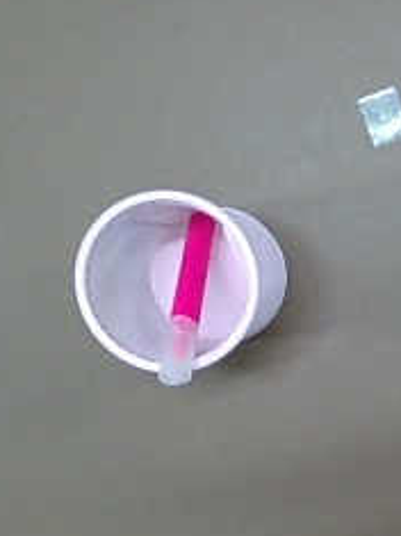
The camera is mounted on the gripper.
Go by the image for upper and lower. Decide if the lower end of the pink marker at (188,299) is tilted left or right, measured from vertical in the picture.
Left.
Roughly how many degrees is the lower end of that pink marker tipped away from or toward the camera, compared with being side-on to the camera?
28° toward the camera.
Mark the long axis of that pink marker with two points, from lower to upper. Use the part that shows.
(174,385) and (203,213)
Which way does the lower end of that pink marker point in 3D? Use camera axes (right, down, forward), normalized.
[-0.15, 0.85, -0.50]
